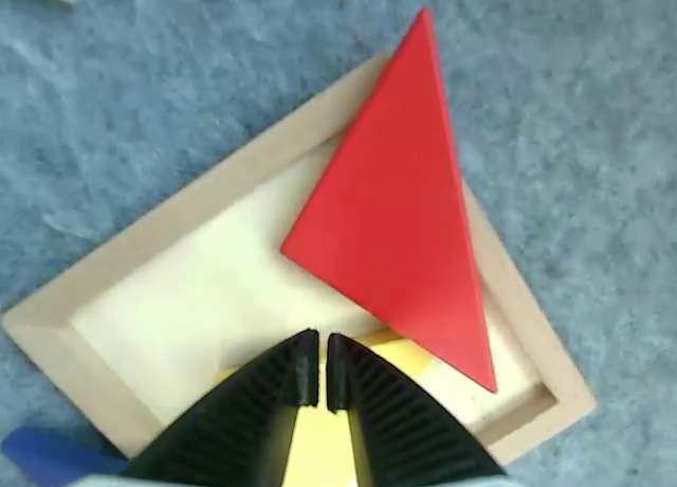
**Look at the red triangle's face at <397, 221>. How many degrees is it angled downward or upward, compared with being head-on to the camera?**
downward by 13°

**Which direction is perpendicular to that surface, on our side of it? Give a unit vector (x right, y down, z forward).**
(-0.23, 0.27, -0.94)

